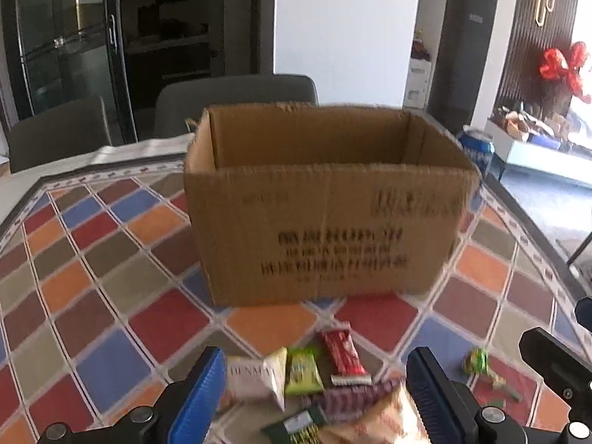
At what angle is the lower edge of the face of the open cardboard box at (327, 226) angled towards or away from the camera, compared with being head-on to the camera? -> 41 degrees away
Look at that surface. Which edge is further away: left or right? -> right
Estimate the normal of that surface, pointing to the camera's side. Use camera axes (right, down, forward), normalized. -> (0.09, 0.63, -0.77)
